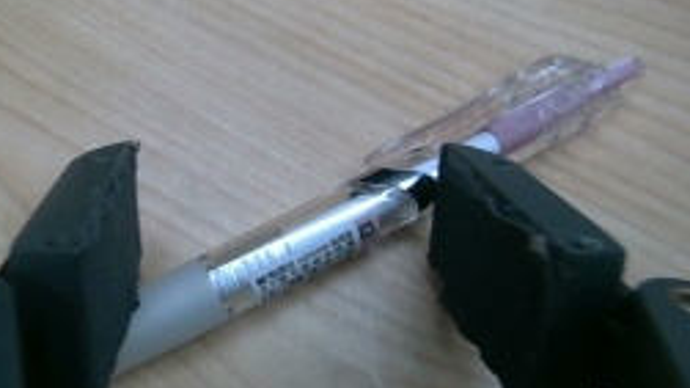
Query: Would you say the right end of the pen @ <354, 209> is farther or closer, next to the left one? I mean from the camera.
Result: farther
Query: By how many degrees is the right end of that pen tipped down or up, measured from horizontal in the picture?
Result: 30° up
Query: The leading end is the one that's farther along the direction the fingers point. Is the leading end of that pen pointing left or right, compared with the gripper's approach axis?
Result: right
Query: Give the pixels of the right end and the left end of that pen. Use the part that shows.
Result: <629, 47> and <107, 353>
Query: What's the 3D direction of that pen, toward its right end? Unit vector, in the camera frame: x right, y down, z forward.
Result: [0.80, -0.47, 0.36]
